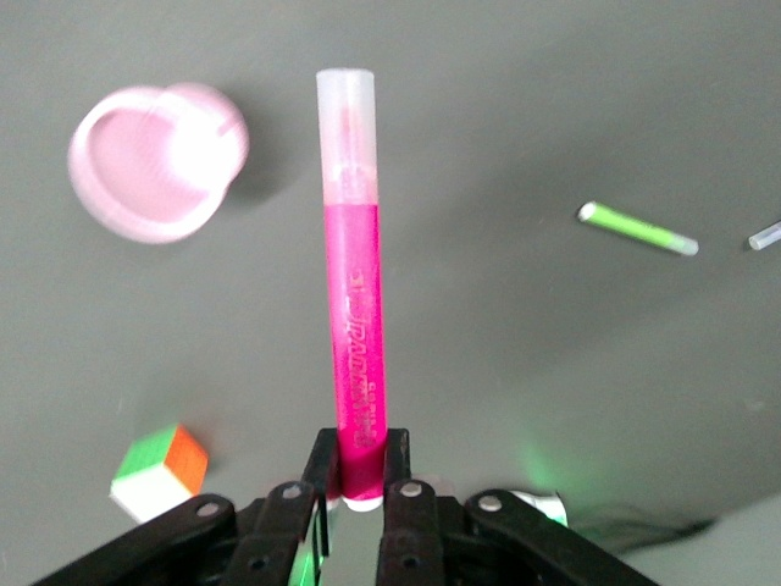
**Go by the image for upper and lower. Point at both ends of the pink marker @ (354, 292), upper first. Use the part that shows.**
(344, 70) and (365, 510)

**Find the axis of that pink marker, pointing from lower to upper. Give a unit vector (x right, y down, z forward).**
[-0.03, -0.98, -0.17]

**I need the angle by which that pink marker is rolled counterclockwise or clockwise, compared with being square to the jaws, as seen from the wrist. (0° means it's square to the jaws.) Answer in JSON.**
{"direction": "CCW", "degrees": 1}

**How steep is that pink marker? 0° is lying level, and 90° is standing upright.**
17°

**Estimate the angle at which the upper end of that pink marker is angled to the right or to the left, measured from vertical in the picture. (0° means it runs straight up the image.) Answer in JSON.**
{"direction": "left", "degrees": 3}

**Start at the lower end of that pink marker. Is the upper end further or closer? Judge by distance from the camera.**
Closer

